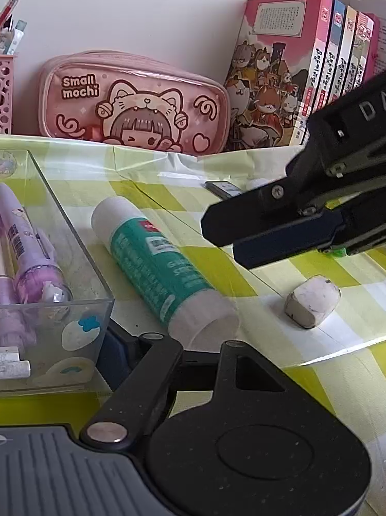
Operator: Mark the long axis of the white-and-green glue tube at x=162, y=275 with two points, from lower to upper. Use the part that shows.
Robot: x=223, y=347 and x=97, y=206
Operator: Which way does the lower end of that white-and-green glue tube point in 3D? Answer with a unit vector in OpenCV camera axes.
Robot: [0.57, 0.51, -0.64]
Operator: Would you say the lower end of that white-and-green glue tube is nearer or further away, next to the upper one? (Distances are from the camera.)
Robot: nearer
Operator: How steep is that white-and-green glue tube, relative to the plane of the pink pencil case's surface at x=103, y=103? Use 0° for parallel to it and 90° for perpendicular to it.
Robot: 75 degrees
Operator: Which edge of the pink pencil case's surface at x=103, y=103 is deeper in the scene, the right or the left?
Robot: the right edge
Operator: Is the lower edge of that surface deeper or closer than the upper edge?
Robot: deeper
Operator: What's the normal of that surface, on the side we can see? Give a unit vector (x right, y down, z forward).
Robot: [0.35, 0.54, -0.77]
